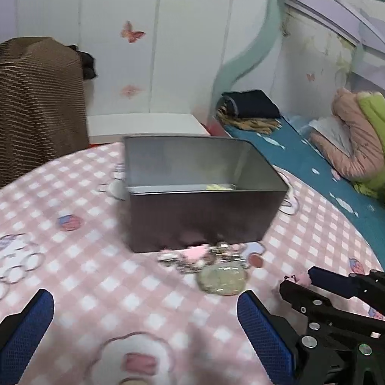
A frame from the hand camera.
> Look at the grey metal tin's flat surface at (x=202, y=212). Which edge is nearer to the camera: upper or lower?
upper
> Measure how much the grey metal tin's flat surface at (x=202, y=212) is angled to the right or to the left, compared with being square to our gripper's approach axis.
right by 8 deg
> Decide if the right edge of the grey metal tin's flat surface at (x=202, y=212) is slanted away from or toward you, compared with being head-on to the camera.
away
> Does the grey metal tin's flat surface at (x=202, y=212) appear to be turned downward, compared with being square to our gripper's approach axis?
yes
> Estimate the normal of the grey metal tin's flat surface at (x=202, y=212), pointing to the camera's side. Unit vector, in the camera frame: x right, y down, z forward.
x=0.26, y=0.63, z=-0.73
